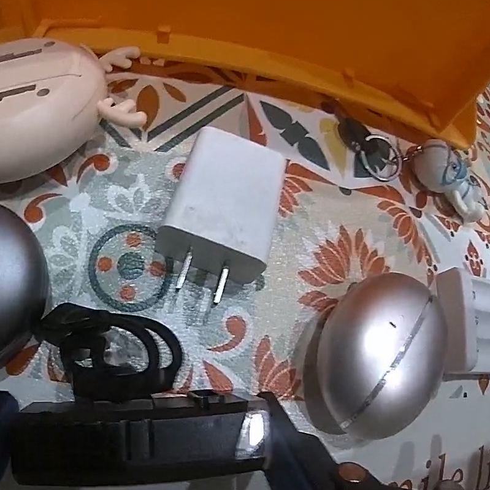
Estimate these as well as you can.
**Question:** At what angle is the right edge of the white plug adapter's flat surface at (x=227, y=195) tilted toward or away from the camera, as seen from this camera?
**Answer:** Away by 18°.

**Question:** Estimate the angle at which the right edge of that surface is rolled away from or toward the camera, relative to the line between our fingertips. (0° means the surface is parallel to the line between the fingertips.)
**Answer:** Away by 2°.

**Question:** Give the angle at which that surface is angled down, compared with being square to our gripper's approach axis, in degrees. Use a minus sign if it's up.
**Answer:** -30

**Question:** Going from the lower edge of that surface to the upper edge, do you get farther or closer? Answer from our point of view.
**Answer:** Farther.

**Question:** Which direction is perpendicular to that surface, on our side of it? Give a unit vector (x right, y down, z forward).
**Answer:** [0.32, -0.39, -0.86]

